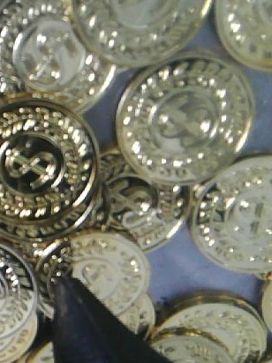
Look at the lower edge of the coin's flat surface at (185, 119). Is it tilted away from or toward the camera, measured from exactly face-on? away
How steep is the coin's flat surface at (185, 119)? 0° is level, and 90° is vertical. 3 degrees
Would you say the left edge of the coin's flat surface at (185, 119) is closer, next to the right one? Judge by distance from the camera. yep
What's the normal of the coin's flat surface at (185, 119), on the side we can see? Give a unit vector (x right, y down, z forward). [0.26, 0.31, -0.92]
